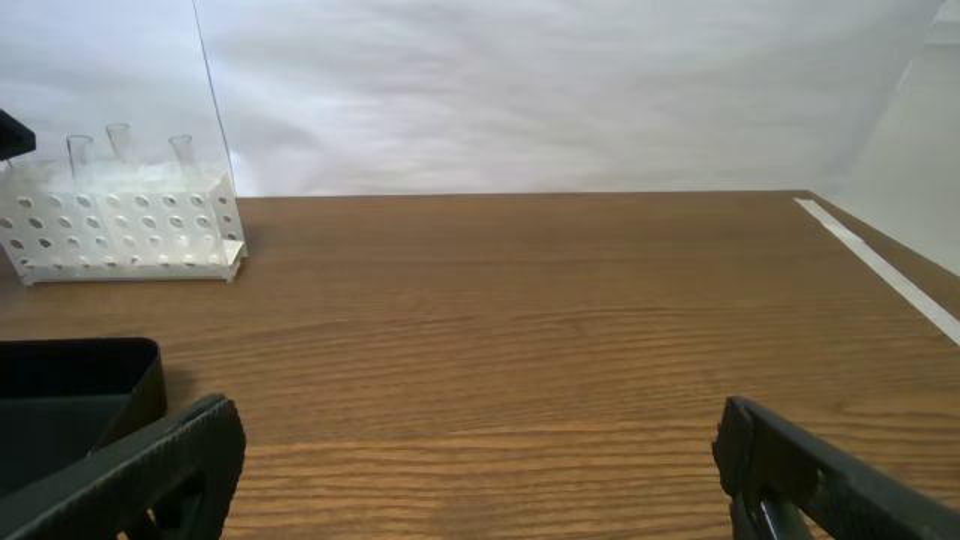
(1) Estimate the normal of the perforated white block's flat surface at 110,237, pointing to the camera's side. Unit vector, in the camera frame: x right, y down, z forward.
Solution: x=0.13, y=0.52, z=-0.84
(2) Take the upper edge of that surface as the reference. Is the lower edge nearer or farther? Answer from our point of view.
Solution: Farther
